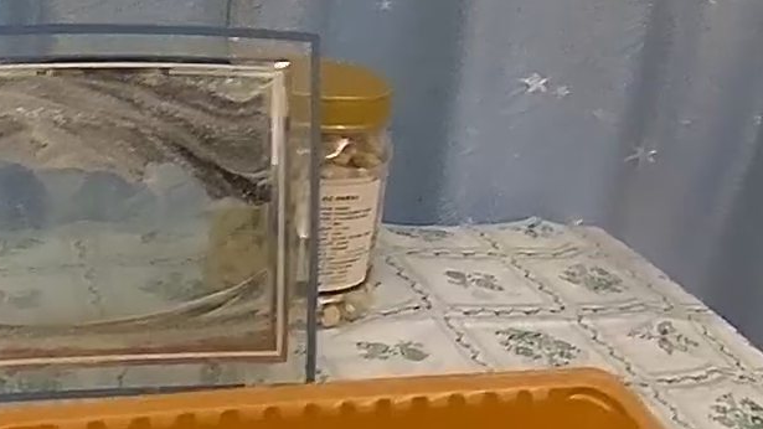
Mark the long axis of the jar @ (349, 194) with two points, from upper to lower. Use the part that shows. (358, 62) and (338, 326)
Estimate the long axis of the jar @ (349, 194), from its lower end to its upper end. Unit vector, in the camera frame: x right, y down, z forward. (0.10, -0.94, -0.31)
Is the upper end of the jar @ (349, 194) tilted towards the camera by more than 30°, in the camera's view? No
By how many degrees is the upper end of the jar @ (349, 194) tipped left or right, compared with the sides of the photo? 4° right
